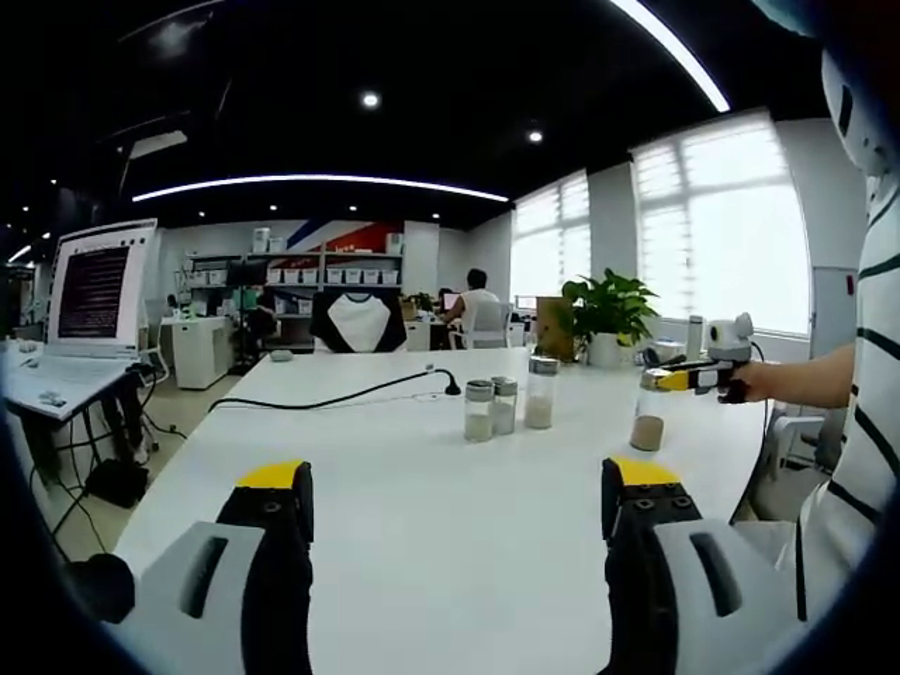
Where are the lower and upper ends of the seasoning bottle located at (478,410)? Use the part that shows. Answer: (477,441) and (480,380)
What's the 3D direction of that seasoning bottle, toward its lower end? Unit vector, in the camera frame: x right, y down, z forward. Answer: (-0.03, 1.00, 0.09)
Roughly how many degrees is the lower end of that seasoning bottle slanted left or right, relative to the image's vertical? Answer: Left by 3°.
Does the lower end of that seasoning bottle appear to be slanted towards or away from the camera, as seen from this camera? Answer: Away.
